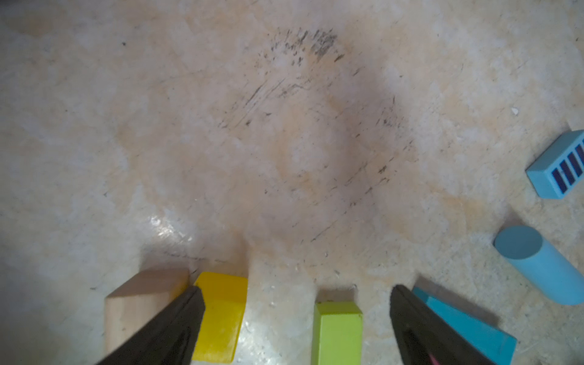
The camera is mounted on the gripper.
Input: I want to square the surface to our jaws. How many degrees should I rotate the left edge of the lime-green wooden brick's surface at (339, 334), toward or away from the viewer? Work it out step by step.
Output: Normal (right, down, forward): x=0.17, y=-0.02, z=-0.99
Line between the fingertips: x=1.00, y=0.00, z=-0.02
Result: turn it 10° away from the viewer
